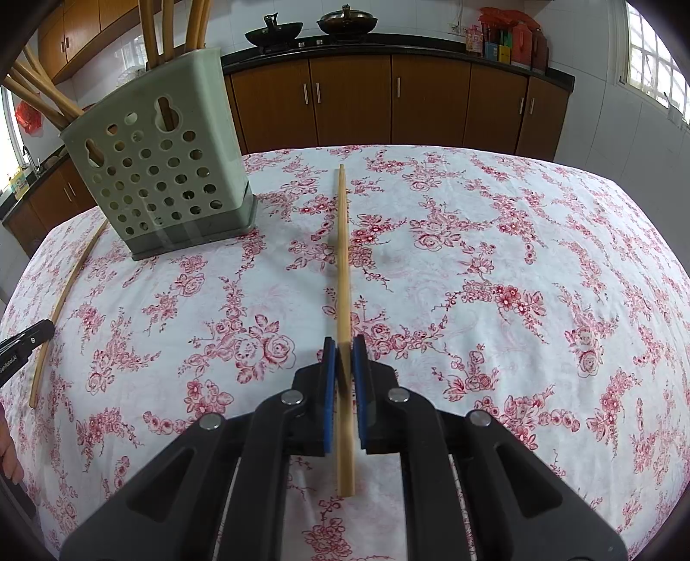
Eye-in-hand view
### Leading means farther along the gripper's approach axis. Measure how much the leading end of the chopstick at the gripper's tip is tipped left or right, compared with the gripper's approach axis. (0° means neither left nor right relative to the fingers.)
left by 1 deg

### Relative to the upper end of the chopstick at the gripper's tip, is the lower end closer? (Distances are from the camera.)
yes

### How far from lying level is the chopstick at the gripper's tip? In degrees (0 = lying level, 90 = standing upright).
1 deg

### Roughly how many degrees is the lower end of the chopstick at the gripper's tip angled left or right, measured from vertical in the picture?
right by 1 deg

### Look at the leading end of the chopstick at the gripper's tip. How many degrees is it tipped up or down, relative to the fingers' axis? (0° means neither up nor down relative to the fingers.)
up by 36 deg

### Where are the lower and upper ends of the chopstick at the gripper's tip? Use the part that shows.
(345,496) and (342,164)

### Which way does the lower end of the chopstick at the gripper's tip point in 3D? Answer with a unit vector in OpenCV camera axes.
[0.01, 0.77, -0.63]

